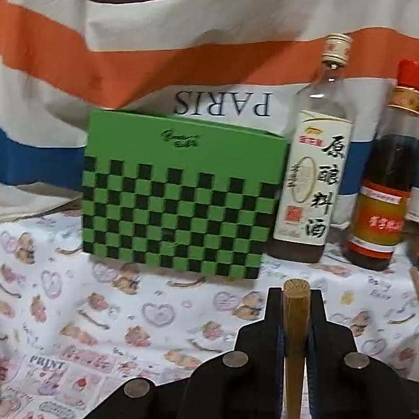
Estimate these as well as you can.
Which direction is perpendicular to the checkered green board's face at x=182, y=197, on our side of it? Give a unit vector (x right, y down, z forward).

(-0.05, 0.29, -0.95)

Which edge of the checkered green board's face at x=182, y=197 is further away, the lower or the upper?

lower

